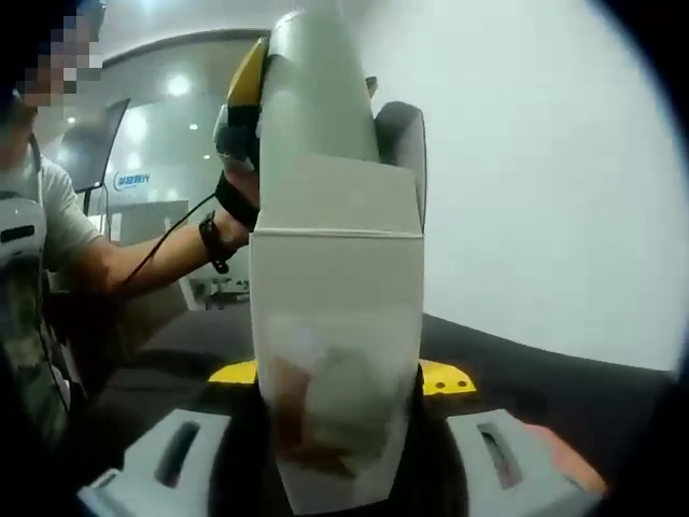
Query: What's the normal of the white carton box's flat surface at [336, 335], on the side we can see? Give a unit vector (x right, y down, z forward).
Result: [0.16, -0.01, -0.99]
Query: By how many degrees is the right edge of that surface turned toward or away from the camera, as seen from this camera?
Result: away by 8°
